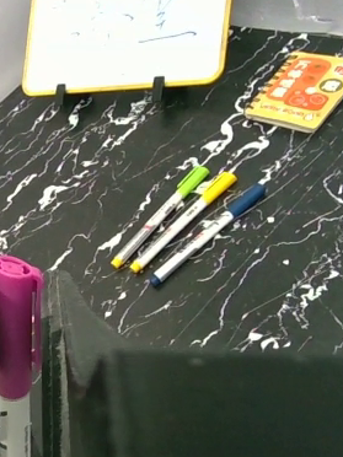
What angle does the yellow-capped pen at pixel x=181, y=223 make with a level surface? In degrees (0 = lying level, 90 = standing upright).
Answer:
0 deg
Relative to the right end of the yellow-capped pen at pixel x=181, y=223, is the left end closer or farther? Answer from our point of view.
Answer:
Closer
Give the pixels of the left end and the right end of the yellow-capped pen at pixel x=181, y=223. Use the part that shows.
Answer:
x=133, y=270 and x=231, y=173
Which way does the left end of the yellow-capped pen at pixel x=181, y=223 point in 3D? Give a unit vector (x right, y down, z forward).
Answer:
[-0.67, 0.68, -0.30]
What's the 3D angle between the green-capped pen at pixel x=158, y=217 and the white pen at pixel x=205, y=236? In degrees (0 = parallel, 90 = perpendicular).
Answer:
8 deg
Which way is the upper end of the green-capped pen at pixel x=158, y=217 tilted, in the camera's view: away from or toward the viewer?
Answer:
Away
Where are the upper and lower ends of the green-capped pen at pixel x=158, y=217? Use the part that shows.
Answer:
x=204, y=166 and x=114, y=266
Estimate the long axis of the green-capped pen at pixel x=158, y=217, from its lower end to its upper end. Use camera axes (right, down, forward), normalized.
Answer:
[0.62, -0.71, 0.34]
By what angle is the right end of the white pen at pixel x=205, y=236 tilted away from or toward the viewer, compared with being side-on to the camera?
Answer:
Away by 19 deg
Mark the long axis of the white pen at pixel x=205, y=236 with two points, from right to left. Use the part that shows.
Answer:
x=263, y=186 and x=150, y=284
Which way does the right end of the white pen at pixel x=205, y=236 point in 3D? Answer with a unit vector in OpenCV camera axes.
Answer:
[0.72, -0.63, 0.27]
